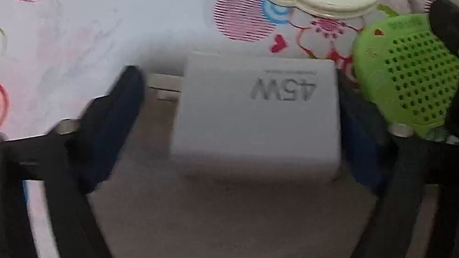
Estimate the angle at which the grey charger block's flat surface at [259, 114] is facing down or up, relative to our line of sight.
Up by 18 deg

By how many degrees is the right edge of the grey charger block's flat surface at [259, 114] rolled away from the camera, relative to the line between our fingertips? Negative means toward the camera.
-4

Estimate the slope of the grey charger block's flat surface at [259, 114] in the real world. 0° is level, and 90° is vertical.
1 deg

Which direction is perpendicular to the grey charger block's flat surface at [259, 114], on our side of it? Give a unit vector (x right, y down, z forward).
x=-0.05, y=-0.26, z=-0.96

